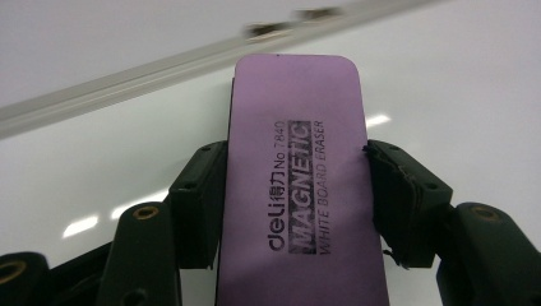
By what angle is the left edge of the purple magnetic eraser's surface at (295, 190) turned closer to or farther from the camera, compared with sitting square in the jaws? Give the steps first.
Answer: Normal (right, down, forward): x=0.03, y=-0.39, z=-0.92
Line between the fingertips: x=1.00, y=0.00, z=0.00
Result: closer by 2°
